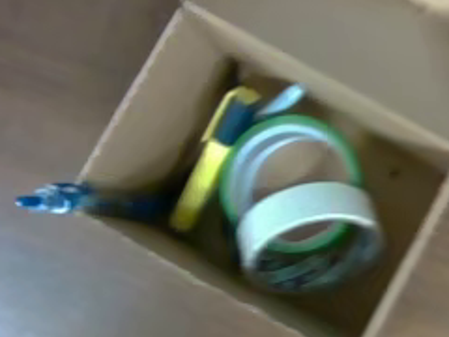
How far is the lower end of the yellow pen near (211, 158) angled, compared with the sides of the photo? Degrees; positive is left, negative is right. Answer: 25
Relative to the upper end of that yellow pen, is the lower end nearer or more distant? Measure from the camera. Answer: more distant
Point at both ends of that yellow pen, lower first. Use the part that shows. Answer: (177, 230) and (245, 87)
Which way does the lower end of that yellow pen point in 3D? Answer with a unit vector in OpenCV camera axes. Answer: x=-0.37, y=0.79, z=0.49
